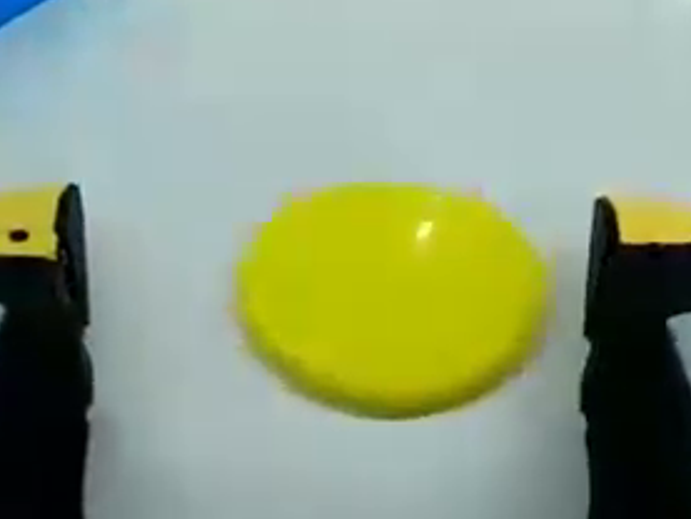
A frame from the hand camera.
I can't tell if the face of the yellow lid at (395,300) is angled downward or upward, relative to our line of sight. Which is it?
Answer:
up
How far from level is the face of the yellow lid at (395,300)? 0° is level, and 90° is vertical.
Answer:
1 degree
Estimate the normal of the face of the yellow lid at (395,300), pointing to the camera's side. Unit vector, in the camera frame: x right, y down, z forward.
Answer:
x=0.05, y=-0.69, z=-0.72
